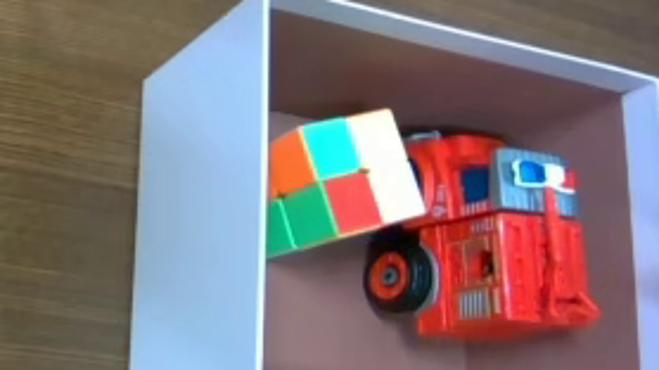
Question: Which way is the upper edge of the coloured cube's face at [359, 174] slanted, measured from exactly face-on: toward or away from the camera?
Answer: away

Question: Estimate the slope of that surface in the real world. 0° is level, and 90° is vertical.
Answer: 6 degrees

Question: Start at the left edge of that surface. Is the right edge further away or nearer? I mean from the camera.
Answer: further away

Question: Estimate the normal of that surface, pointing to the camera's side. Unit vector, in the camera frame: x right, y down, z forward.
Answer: (0.56, -0.23, -0.79)

